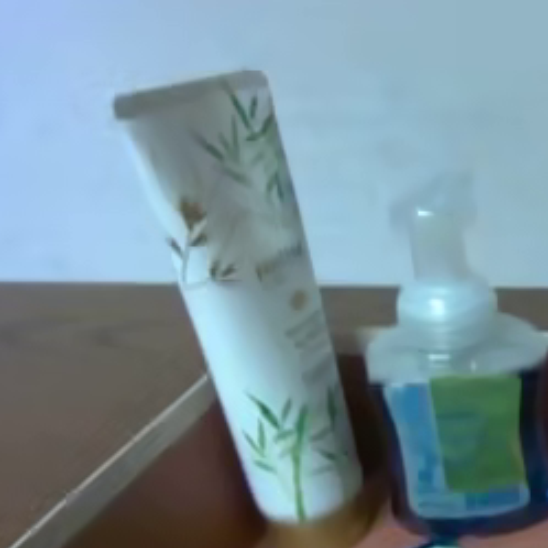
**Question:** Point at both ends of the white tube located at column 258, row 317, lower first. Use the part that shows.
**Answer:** column 316, row 532 and column 194, row 76

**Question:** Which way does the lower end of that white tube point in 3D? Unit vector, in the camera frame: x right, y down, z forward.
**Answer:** [0.19, 0.96, 0.22]

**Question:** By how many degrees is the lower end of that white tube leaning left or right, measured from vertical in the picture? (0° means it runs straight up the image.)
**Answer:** Right by 15 degrees

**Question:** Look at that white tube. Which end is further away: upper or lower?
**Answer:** Lower

